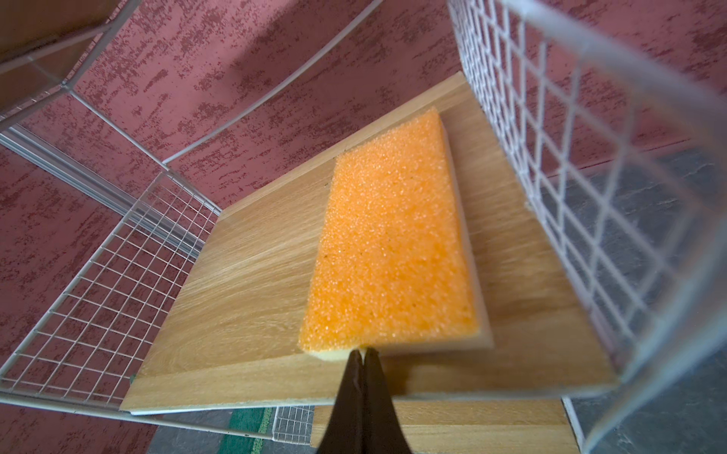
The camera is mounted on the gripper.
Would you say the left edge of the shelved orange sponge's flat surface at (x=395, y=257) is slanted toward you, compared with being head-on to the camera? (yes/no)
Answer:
No
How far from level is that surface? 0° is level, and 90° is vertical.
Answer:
3°
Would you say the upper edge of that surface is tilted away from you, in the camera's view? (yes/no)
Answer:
Yes
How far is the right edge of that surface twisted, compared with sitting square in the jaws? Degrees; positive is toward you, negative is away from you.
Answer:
32
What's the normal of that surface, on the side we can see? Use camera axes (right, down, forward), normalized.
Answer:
(-0.51, -0.54, -0.67)
